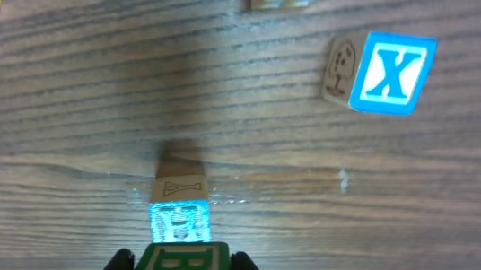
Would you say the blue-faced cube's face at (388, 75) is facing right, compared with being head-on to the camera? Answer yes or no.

yes

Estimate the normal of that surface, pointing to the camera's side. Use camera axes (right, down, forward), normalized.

(0.15, 0.27, -0.95)

